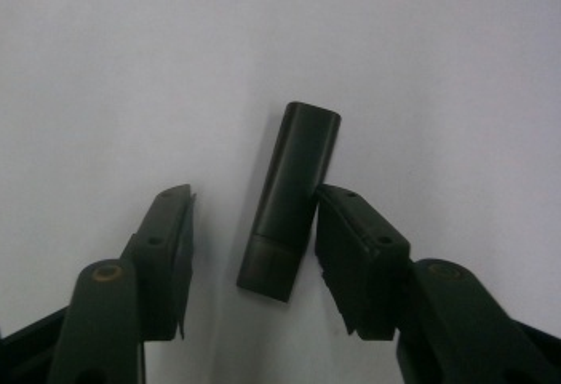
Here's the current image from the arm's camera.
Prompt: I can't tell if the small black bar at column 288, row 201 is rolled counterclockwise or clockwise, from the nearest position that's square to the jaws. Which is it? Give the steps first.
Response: Ends: upper column 316, row 106; lower column 260, row 294
Axis, lower to upper (right, down, forward): x=0.28, y=-0.93, z=0.24
Fingers: x=-0.16, y=-0.30, z=0.94
Result: clockwise

